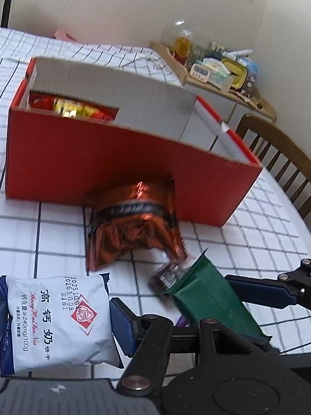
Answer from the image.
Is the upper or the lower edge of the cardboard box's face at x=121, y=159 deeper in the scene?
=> The lower edge
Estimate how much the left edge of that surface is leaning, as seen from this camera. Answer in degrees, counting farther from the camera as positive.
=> -9
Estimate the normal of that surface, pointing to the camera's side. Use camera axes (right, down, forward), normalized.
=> x=0.18, y=0.75, z=-0.64
